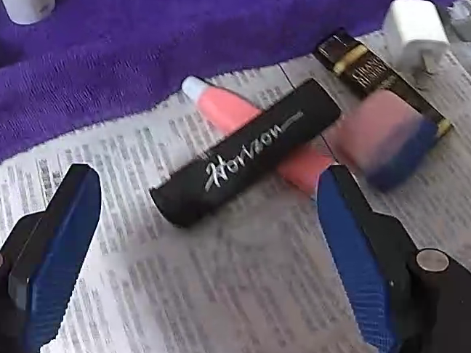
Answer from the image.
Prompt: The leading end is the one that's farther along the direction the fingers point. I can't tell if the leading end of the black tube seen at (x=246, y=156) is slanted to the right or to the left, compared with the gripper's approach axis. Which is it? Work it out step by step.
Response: Ends: right (x=329, y=93); left (x=162, y=217)
Axis, left to right (right, down, forward): [0.80, -0.60, 0.06]
Fingers: [-0.07, -0.50, 0.86]
Result: Right

